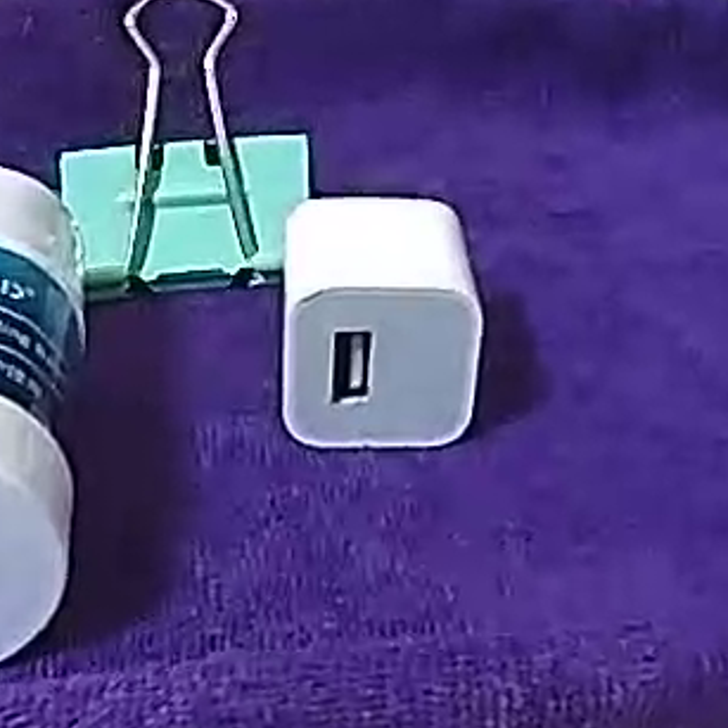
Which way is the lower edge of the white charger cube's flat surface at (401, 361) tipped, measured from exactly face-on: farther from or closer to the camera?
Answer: Farther
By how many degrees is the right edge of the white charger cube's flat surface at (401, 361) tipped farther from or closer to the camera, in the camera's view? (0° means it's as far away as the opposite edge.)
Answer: Farther by 5 degrees
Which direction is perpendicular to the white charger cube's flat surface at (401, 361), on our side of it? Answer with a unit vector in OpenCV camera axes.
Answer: (0.06, 0.48, -0.87)
